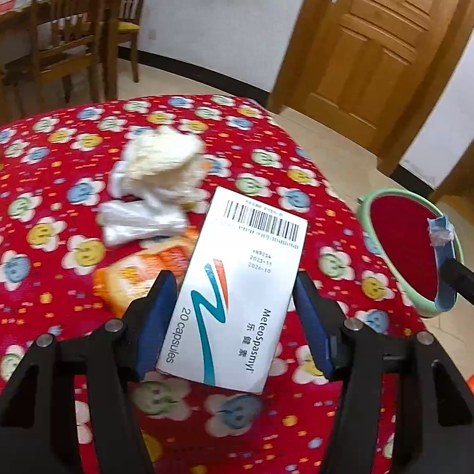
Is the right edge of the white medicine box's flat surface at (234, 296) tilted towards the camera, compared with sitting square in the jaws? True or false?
false

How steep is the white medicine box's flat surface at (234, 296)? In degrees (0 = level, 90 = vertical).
22°

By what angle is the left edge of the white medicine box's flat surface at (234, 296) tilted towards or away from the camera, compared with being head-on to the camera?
12° towards the camera

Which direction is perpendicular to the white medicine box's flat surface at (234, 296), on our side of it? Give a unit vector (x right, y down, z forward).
[0.22, -0.21, -0.95]

